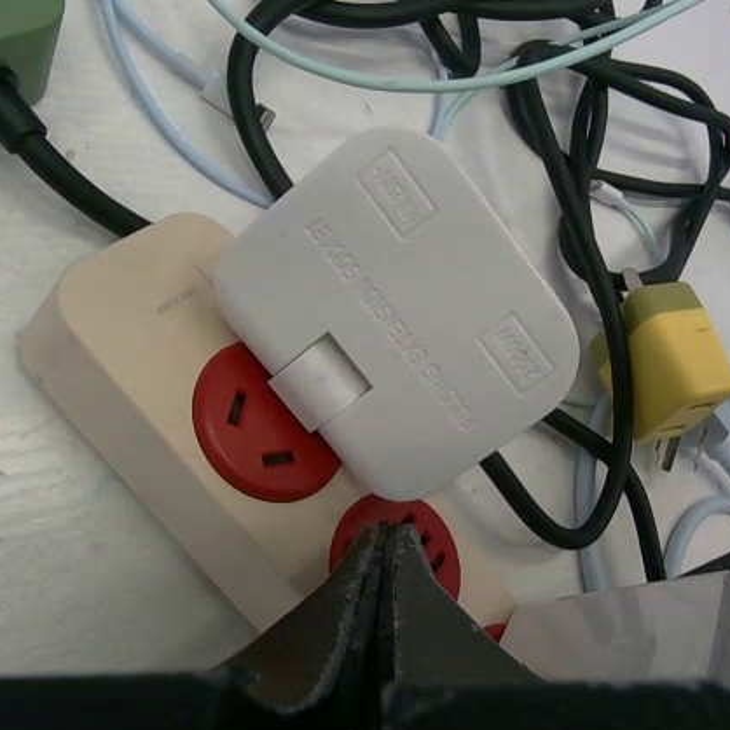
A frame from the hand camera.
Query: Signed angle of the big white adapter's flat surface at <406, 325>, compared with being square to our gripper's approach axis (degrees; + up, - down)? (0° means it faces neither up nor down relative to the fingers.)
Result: 30
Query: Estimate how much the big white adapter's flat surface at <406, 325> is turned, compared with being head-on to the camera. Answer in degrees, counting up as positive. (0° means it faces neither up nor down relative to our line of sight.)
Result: -10
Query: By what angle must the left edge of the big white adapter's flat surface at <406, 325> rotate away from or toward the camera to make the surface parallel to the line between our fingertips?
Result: turn it 7 deg toward the camera
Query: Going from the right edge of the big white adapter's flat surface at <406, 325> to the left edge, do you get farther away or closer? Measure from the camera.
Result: farther away
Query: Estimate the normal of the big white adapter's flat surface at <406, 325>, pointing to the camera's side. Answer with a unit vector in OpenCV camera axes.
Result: [-0.20, 0.22, -0.95]
